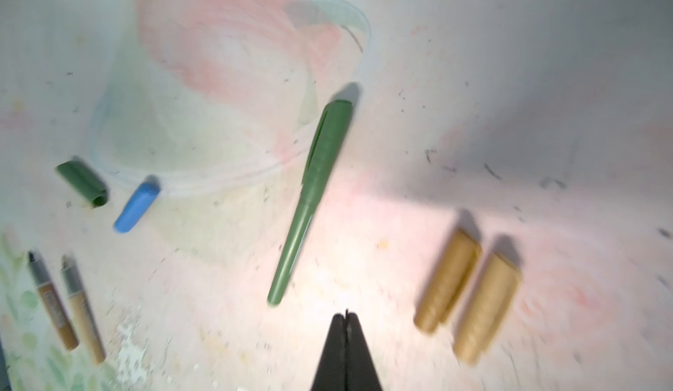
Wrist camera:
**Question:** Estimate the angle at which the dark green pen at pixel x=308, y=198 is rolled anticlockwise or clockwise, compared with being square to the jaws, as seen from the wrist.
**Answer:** Clockwise by 21°

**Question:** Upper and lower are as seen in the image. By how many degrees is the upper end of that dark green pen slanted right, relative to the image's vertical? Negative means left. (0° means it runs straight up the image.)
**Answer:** 18

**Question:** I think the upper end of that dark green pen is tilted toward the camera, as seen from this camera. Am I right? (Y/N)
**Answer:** Y

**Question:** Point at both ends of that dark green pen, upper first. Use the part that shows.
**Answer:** x=341, y=98 and x=273, y=305

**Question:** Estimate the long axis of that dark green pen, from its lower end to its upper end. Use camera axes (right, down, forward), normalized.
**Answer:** x=0.34, y=-0.88, z=-0.32

